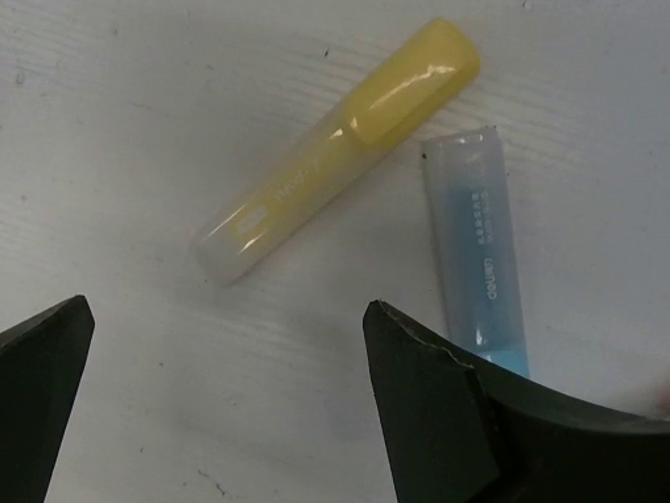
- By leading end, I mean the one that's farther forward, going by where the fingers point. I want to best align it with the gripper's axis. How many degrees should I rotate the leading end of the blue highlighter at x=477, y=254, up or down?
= turn it 42° down
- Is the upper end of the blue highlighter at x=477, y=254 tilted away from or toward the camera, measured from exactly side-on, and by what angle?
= 8° toward the camera
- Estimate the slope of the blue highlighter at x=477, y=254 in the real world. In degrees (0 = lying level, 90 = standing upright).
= 5°
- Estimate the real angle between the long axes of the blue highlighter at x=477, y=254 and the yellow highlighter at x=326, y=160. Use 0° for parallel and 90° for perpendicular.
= 61°
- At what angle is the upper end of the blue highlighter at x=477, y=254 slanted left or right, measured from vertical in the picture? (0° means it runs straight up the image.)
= 9° left
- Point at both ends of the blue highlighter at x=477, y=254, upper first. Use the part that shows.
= x=457, y=133 and x=497, y=378
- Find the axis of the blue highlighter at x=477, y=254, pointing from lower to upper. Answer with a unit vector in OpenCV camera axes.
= (-0.18, -0.98, -0.08)
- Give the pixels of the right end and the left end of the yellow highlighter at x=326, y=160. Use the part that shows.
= x=465, y=35 and x=204, y=270
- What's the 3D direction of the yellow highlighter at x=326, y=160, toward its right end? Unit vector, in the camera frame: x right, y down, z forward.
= (0.75, -0.61, -0.24)
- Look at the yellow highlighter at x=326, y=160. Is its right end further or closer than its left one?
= closer
